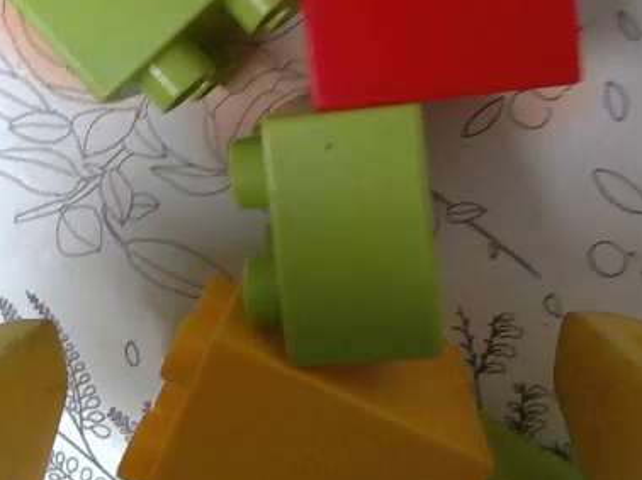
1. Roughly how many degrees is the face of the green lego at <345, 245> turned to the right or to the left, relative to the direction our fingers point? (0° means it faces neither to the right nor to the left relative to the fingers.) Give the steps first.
Normal (right, down, forward): (-0.07, 0.29, -0.96)
Fingers: (-0.03, -0.61, 0.79)
Result: Left by 6°.
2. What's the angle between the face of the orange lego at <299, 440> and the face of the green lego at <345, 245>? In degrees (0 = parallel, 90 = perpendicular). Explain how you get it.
Normal (right, down, forward): (-0.04, 0.29, -0.96)
Other normal: (-0.07, 0.29, -0.96)
Result: 2°.
